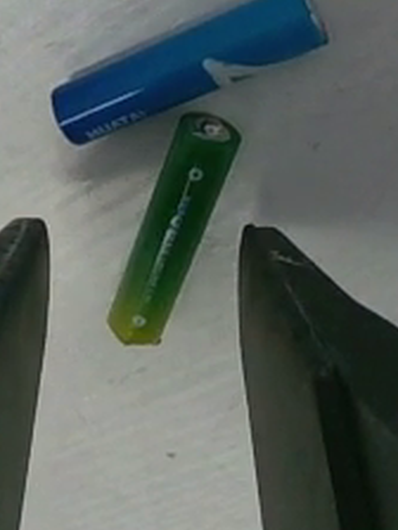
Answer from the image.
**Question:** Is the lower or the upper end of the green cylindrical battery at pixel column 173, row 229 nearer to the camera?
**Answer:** Upper.

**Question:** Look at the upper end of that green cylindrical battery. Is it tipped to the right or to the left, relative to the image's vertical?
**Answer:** Right.

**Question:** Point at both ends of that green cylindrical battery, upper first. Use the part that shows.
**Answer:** column 217, row 117 and column 127, row 343

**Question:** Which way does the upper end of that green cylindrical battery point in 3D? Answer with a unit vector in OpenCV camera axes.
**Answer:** (0.33, -0.76, -0.56)

